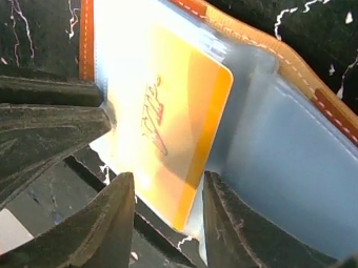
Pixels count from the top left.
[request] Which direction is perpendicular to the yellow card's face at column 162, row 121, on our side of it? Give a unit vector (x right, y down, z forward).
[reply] [-0.70, 0.39, -0.59]
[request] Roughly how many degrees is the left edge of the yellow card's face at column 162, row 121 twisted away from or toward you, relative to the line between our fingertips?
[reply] Away from me by 45°
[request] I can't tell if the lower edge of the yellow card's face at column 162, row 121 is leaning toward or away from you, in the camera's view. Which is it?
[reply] Away from me
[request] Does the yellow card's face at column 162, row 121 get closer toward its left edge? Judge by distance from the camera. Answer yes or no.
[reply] No
